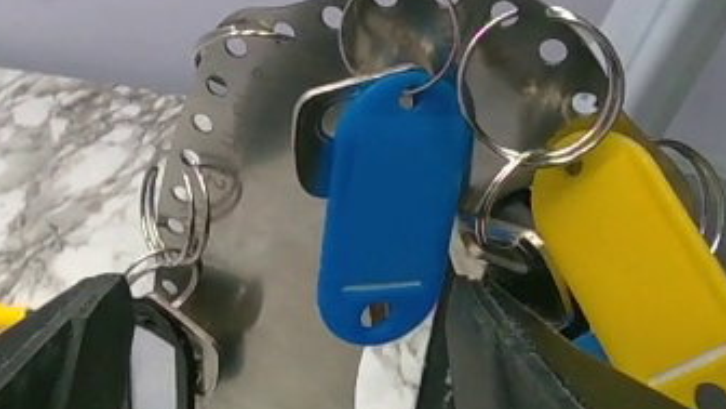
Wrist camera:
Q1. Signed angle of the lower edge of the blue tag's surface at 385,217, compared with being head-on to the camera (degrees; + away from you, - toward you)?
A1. 25

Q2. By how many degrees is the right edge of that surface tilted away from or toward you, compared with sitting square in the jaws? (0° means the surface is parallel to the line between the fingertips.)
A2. Away by 1°.

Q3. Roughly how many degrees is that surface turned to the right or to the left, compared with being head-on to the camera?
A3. Right by 5°.

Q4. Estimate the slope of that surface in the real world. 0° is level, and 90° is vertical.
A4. 75°.

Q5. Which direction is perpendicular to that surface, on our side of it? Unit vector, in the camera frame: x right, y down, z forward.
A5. x=0.05, y=0.41, z=-0.91

